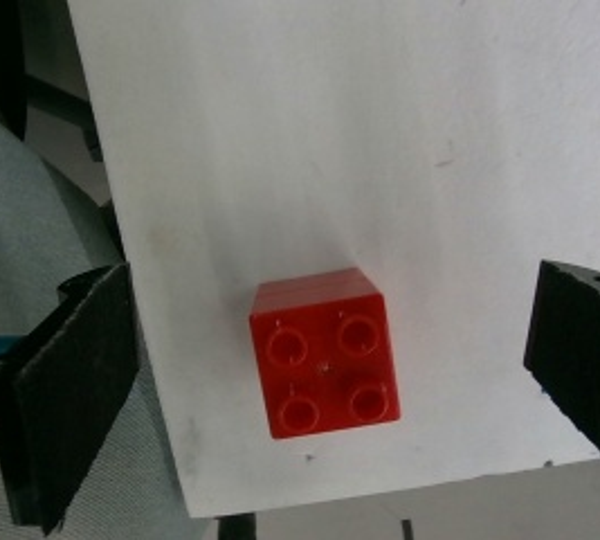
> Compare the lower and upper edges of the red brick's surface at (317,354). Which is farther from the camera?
the lower edge
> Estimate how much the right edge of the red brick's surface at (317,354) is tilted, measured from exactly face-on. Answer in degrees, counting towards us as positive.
-5
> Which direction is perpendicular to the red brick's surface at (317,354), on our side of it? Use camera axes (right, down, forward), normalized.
[0.06, 0.13, -0.99]
